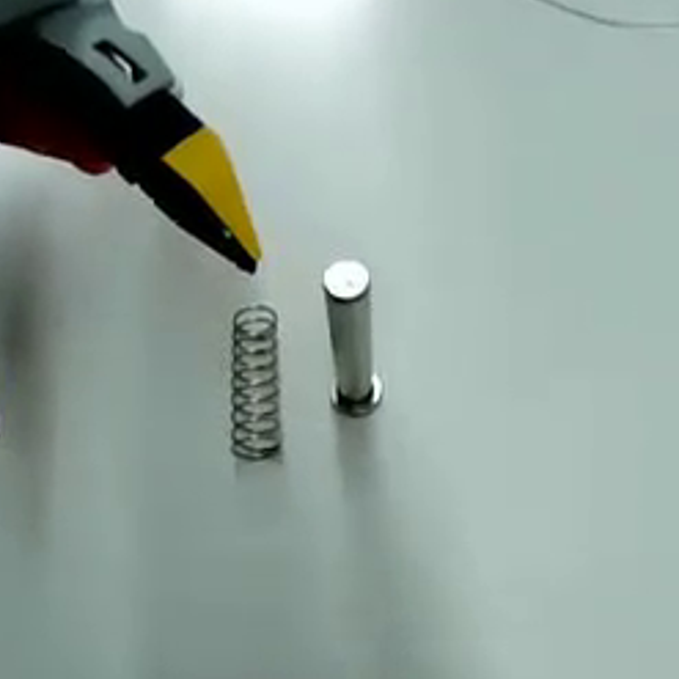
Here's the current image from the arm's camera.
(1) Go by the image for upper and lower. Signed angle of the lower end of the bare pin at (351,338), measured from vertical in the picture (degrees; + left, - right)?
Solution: -5
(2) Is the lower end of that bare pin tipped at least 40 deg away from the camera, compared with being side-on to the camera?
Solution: yes
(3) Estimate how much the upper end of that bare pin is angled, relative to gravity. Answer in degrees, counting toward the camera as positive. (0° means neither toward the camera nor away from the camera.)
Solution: 0
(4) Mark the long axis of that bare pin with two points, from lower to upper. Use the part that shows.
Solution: (359,416) and (344,259)
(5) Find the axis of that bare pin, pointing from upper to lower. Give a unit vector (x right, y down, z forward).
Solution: x=0.07, y=0.57, z=0.82
